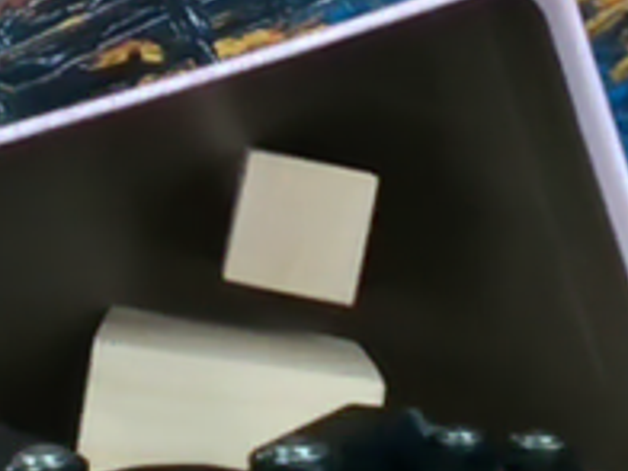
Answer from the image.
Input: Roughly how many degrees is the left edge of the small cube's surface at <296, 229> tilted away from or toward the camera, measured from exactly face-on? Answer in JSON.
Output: {"direction": "toward", "degrees": 5}
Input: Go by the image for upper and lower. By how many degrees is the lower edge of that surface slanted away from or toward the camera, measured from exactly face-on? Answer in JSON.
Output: {"direction": "away", "degrees": 7}
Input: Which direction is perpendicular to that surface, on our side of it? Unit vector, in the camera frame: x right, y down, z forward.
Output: [0.09, 0.13, -0.99]
